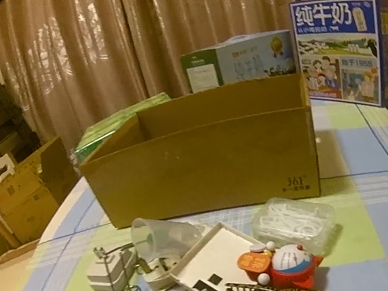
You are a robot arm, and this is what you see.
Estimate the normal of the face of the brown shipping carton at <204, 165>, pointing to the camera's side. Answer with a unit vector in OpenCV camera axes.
(-0.24, 0.45, -0.86)
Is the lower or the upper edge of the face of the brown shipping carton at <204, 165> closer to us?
Upper.
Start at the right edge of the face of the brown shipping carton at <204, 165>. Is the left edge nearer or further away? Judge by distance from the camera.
Further away.
